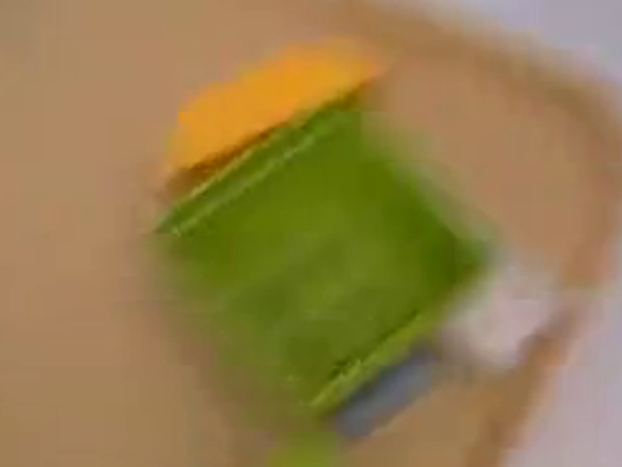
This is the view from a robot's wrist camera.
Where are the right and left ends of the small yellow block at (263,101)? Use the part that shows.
(375,42) and (156,158)

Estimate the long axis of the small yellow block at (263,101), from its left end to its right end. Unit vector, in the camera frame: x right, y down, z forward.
x=0.87, y=-0.44, z=0.25

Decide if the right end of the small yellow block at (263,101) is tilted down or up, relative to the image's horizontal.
Up.

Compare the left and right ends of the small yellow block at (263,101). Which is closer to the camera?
Left.

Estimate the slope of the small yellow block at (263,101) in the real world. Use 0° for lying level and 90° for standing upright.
1 deg.

